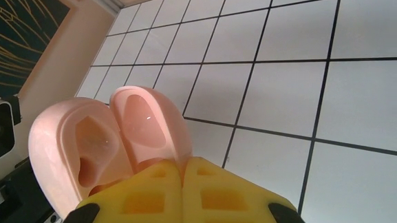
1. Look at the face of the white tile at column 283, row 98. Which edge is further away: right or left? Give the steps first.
Normal (right, down, forward): x=-0.57, y=-0.39, z=-0.72
Result: left
